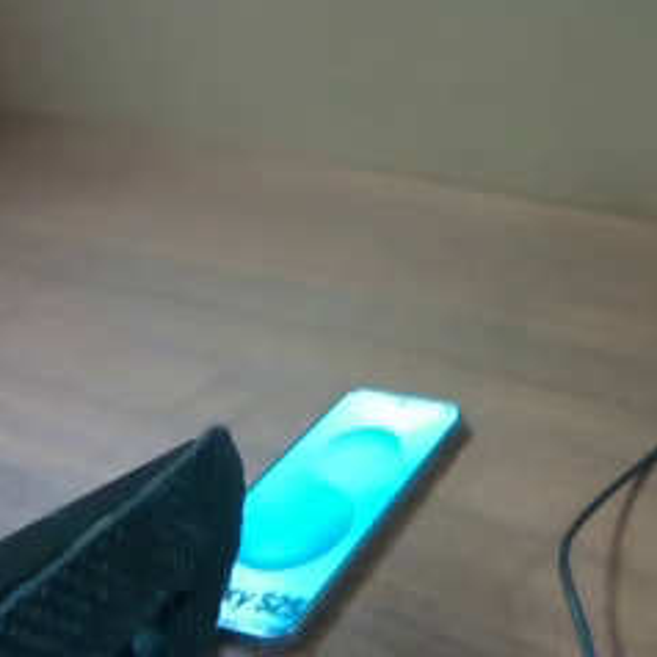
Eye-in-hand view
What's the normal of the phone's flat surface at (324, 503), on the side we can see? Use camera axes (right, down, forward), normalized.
x=-0.14, y=-0.87, z=-0.48
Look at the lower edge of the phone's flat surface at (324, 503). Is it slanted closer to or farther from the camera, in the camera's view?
Closer
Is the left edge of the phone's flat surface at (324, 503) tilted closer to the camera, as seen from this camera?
No
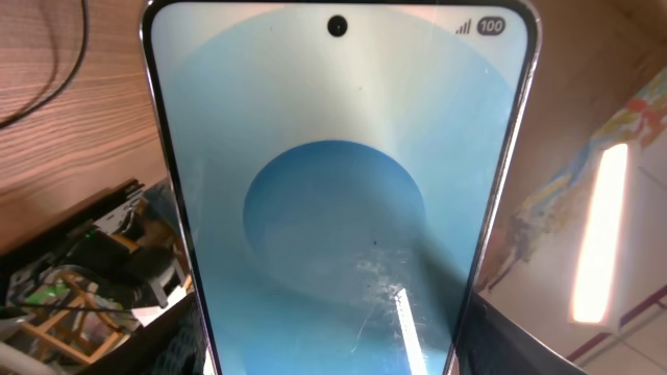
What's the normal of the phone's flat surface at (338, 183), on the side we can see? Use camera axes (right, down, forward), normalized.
x=-0.05, y=0.38, z=-0.92
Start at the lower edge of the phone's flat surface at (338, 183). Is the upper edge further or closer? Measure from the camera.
Closer
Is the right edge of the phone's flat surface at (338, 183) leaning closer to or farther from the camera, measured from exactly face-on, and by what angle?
Closer by 2°
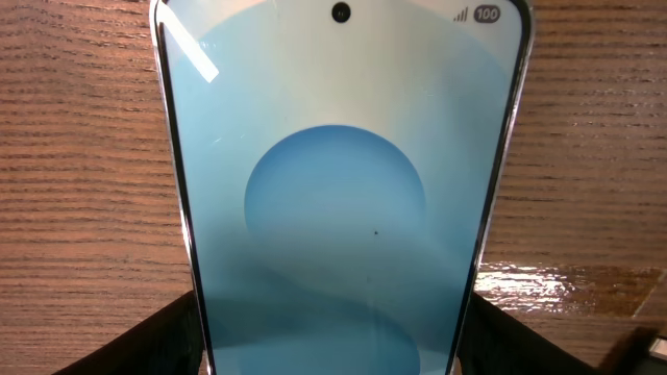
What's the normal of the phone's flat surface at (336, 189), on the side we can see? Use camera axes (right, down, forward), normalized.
x=0.02, y=0.31, z=-0.95
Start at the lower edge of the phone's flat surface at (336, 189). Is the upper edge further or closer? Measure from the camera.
Closer
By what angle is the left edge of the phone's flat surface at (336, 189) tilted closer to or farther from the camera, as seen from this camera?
Closer by 2°
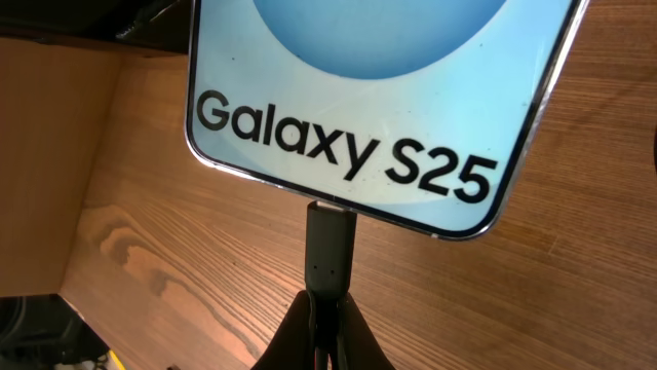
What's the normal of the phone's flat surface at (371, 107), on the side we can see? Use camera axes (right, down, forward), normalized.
x=-0.28, y=0.15, z=-0.95
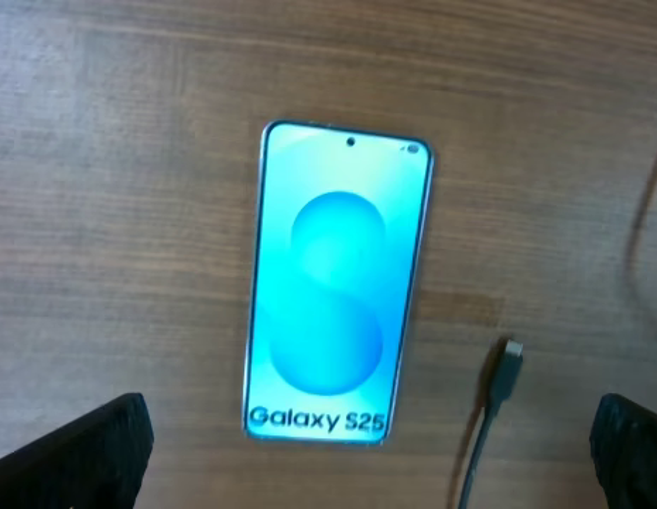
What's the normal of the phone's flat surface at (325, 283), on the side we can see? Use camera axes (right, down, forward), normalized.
x=0.00, y=0.23, z=-0.97
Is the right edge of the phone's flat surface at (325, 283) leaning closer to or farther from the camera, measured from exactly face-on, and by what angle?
0°
